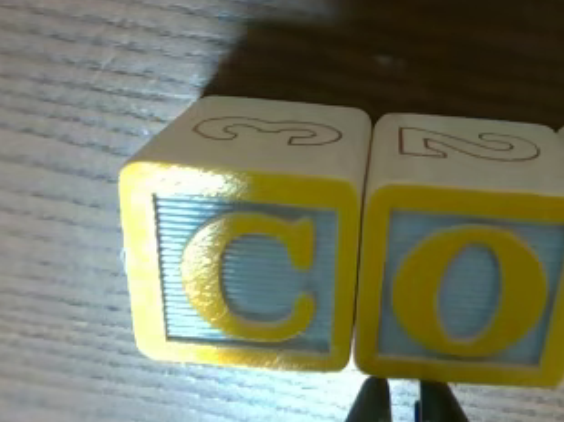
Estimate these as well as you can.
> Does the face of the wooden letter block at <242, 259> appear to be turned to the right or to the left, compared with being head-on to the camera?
Left
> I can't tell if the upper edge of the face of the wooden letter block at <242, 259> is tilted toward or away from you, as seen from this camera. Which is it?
Toward
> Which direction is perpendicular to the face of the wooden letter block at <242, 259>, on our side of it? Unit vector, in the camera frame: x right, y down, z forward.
(-0.19, 0.38, -0.90)
